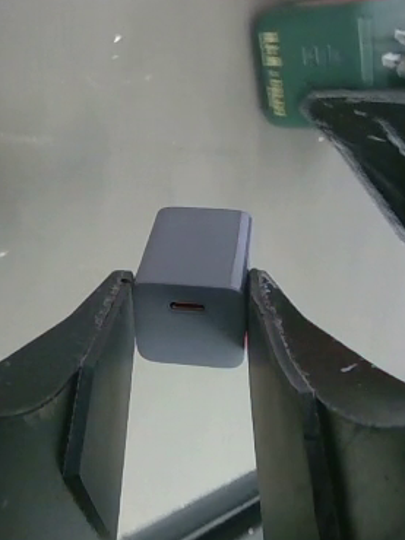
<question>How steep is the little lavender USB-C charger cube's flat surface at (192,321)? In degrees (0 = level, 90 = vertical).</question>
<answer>56°</answer>
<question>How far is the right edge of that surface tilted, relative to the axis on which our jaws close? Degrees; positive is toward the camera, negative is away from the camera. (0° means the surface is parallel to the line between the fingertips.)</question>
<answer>10</answer>
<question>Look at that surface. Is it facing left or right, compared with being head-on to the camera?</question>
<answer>left</answer>
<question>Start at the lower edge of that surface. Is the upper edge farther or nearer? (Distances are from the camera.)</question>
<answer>nearer</answer>
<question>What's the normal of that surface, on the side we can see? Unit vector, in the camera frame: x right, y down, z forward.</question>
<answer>(-0.16, 0.61, -0.77)</answer>
